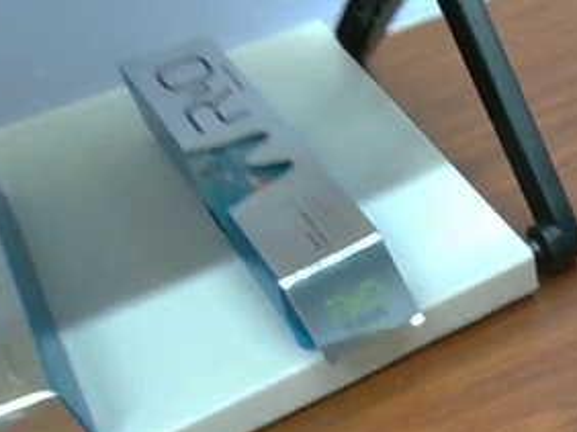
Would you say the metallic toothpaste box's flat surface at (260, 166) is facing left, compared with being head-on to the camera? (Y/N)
Y
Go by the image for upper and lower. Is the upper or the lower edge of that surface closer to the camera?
Lower.
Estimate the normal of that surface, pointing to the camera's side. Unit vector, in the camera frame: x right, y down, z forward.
(-0.29, -0.73, -0.62)
